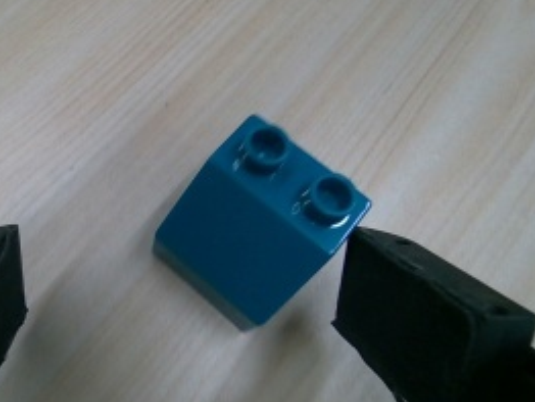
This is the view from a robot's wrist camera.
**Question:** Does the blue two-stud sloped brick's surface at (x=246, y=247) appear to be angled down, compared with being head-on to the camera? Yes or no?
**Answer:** Yes.

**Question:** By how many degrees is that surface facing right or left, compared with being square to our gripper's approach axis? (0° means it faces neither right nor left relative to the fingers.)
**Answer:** 28 deg left.

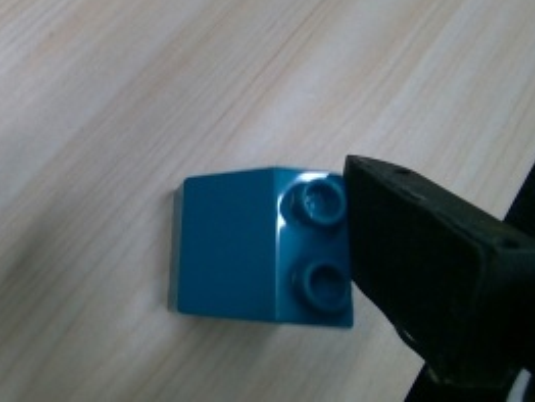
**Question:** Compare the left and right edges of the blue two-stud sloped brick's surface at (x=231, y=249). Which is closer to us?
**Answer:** Right.

